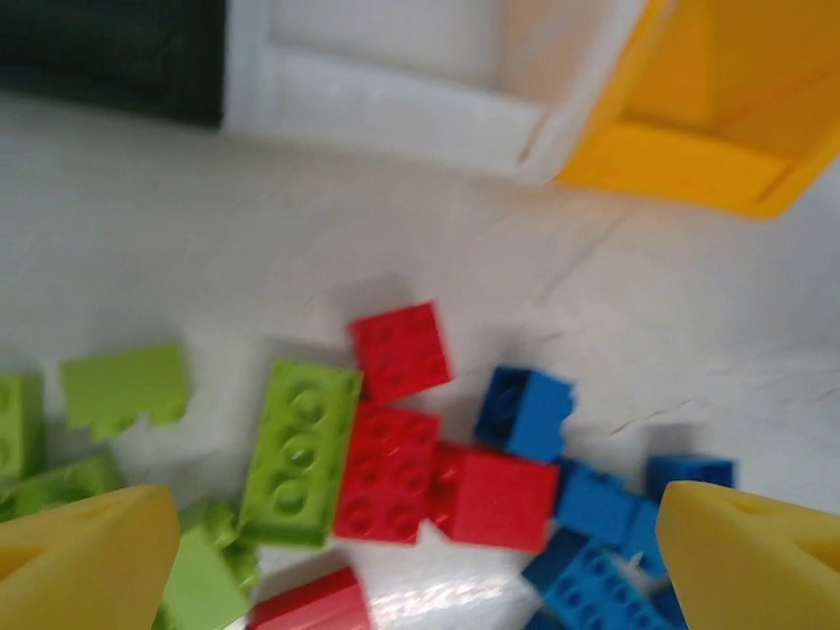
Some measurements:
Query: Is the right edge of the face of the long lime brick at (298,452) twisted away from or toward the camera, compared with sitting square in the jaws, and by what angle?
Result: away from the camera by 17 degrees
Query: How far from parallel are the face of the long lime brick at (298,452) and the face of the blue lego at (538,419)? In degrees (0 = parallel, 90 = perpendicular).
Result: 2 degrees
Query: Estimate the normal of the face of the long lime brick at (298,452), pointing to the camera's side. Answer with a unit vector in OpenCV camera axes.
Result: [0.30, -0.06, -0.95]
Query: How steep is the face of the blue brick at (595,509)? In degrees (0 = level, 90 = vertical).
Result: 1 degree
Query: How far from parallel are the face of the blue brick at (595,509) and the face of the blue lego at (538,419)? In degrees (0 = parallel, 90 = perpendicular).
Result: 1 degree
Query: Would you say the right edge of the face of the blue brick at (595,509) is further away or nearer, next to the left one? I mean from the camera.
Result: further away
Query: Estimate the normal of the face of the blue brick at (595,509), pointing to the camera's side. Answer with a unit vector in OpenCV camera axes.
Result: [0.31, -0.07, -0.95]
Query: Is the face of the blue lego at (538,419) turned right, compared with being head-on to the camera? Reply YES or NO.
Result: YES
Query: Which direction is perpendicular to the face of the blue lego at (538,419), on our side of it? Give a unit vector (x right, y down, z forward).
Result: [0.33, -0.07, -0.94]
